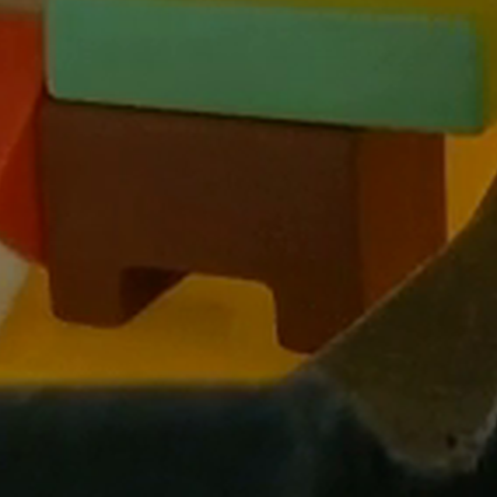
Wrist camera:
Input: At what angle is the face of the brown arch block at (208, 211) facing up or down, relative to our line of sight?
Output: down by 18 degrees
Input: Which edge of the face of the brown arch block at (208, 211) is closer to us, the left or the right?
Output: the right edge
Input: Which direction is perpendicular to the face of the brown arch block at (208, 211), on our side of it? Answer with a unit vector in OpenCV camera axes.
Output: x=-0.48, y=0.29, z=-0.83
